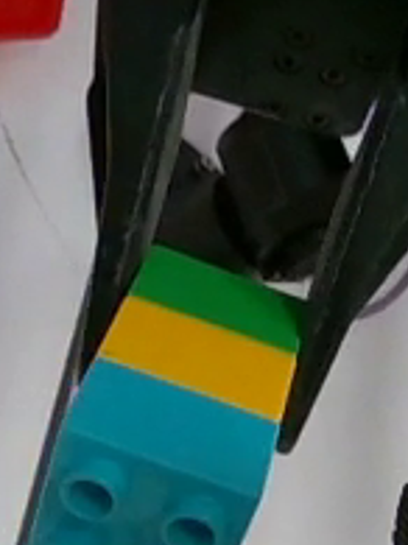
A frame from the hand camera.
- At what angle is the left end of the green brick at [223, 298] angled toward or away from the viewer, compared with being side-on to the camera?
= away from the viewer by 3 deg
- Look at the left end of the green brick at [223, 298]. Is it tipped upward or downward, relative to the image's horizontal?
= upward
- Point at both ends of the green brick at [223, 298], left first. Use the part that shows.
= [141, 268] and [305, 328]
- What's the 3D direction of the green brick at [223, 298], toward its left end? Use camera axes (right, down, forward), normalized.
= [-0.94, -0.34, 0.08]
